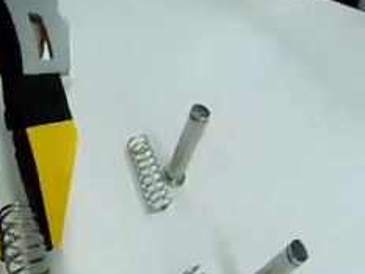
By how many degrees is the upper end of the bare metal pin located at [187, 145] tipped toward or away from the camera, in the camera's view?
45° toward.
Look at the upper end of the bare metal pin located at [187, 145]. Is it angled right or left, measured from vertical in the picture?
Right.
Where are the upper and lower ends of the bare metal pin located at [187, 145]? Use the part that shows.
[203, 105] and [169, 184]
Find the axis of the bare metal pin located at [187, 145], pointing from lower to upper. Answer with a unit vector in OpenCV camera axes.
[0.28, -0.68, -0.68]
